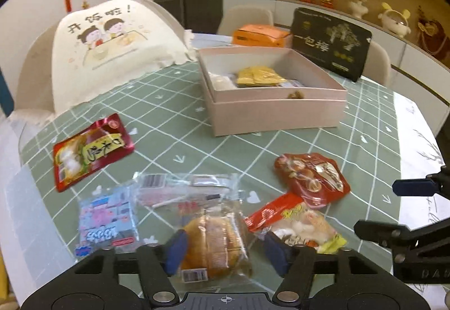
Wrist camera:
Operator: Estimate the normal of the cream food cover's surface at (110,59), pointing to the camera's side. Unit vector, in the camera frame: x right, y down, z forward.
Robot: [0.50, 0.04, -0.87]
